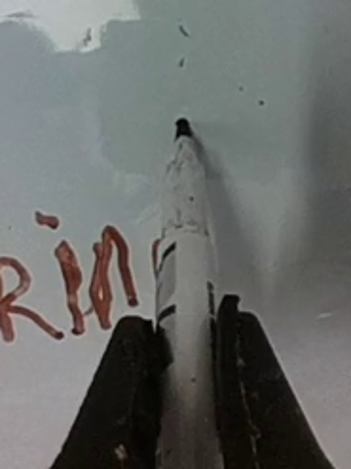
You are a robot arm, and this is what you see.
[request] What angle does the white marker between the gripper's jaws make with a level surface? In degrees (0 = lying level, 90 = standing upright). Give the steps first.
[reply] Ends: upper [183, 120]; lower [189, 468]
Axis, lower to upper (right, down, forward): (0.00, -0.57, 0.82)
Up: (-0.24, -0.41, -0.88)
Result: 29 deg.
